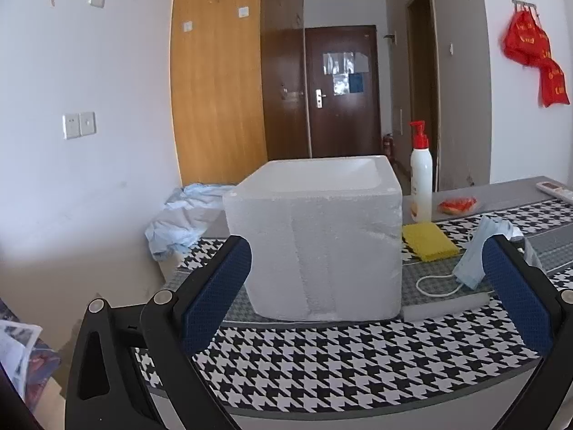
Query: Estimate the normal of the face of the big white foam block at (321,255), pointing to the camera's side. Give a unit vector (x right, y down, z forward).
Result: [-0.23, 0.40, -0.89]
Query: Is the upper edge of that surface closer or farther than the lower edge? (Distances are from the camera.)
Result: Closer
